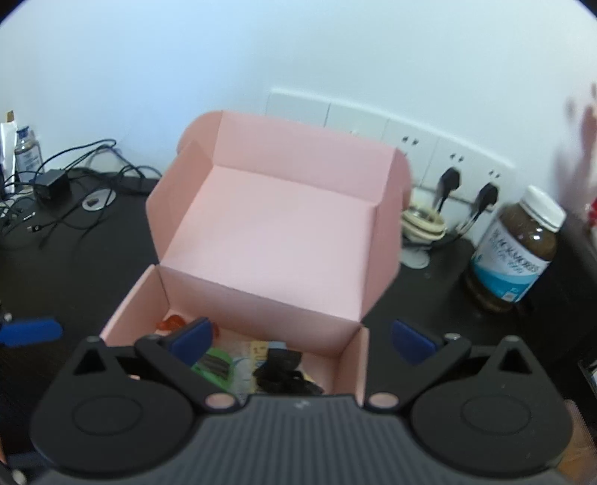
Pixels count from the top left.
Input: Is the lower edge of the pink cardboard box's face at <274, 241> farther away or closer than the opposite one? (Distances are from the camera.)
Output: Closer
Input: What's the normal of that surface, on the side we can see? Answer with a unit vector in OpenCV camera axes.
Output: [0.05, -0.41, -0.91]
